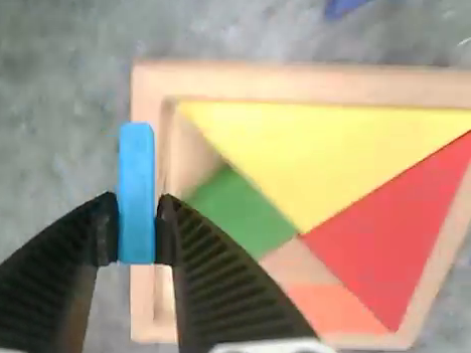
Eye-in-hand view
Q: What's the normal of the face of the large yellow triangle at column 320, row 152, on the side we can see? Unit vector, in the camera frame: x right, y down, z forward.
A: (0.13, 0.56, -0.82)
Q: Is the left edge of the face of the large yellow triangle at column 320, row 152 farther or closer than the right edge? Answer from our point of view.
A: closer
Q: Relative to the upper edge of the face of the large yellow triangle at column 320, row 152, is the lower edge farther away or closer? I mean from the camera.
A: farther away
